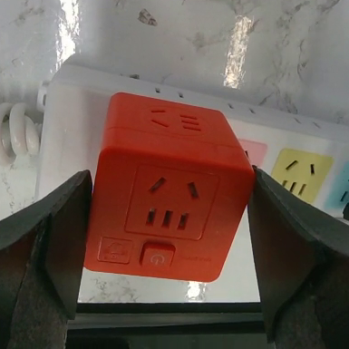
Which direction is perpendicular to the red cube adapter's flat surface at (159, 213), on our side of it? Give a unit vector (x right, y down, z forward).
[0.10, 0.49, -0.86]

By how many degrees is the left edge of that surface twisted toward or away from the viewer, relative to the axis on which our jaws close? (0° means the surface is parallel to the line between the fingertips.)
Toward by 6 deg

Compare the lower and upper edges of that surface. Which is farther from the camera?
Lower

